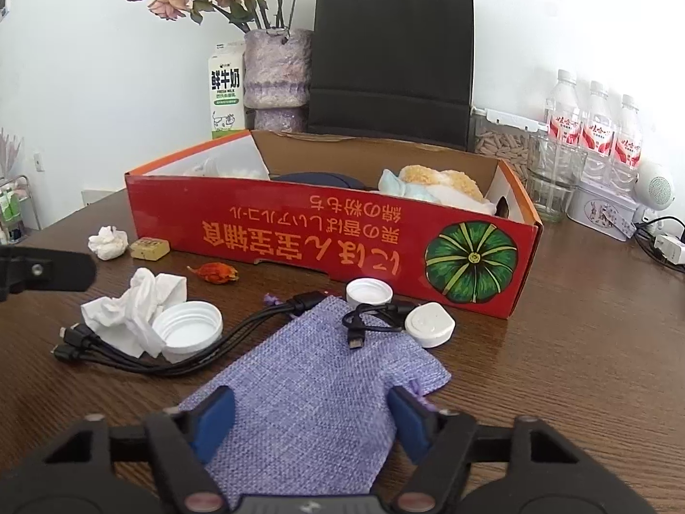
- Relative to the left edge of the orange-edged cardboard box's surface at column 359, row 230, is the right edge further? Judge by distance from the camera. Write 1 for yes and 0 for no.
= 0
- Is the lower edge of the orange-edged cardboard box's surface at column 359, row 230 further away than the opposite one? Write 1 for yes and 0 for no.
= 1
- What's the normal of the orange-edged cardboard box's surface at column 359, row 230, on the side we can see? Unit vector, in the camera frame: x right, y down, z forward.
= [-0.30, 0.48, -0.83]
